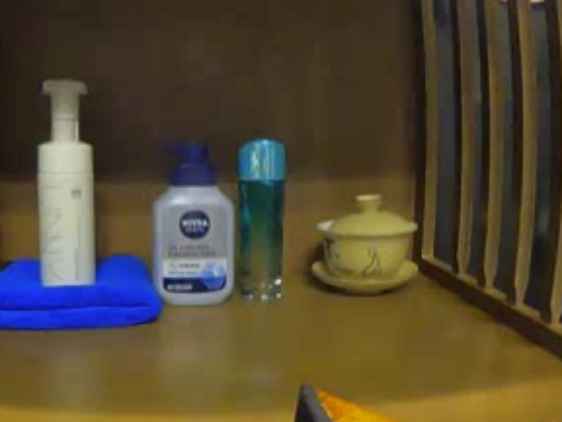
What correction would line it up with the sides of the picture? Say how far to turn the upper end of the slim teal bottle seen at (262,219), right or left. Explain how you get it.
Ends: upper (262,139); lower (260,299)
Result: turn it 1° left

